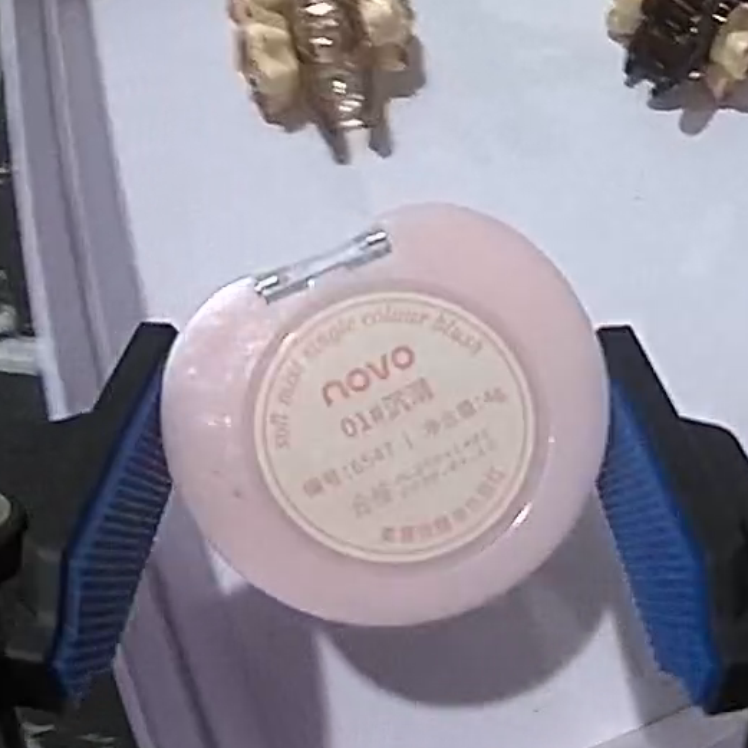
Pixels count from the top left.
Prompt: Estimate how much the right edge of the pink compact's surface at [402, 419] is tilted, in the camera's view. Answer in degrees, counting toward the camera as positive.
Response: -3

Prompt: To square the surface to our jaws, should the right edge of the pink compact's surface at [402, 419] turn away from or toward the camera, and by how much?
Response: turn it 1 degree toward the camera

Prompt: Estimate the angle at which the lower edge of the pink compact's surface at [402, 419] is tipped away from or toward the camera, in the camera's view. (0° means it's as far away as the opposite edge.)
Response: 14 degrees toward

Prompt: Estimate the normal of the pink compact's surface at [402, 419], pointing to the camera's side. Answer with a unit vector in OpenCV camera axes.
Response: (0.02, -0.29, -0.96)

